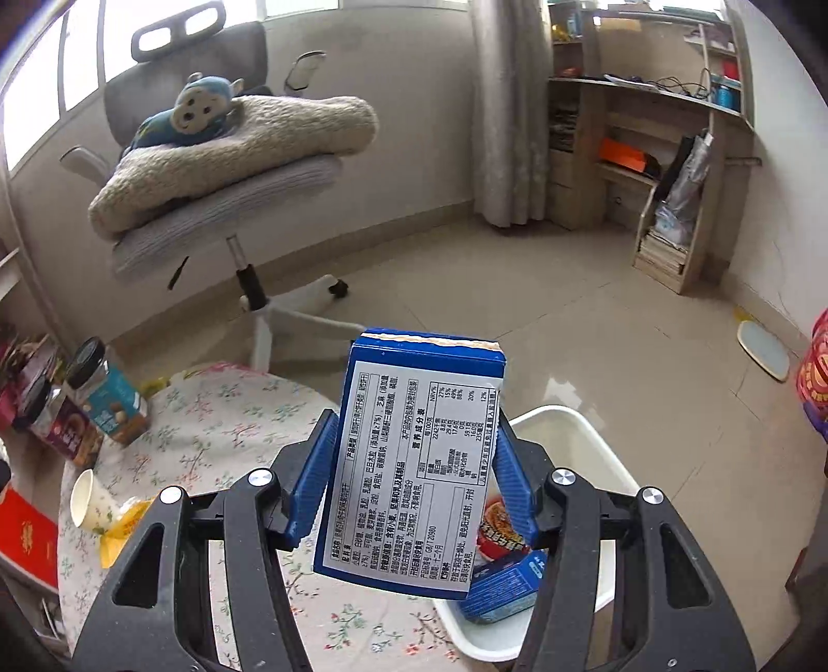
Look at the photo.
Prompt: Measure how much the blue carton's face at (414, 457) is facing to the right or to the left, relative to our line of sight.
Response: 7 degrees left

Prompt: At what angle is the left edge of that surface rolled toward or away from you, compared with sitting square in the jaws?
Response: 7 degrees away

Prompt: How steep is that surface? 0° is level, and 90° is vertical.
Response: 31 degrees

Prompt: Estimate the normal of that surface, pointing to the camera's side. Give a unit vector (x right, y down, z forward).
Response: x=-0.13, y=-0.30, z=-0.95

